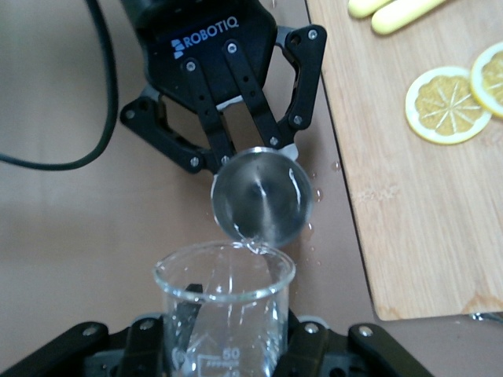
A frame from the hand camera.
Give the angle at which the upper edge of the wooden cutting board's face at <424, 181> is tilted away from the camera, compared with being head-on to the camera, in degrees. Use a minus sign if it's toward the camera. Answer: 9
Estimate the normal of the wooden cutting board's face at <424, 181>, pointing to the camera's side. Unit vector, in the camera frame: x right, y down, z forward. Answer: [-0.29, -0.13, -0.95]
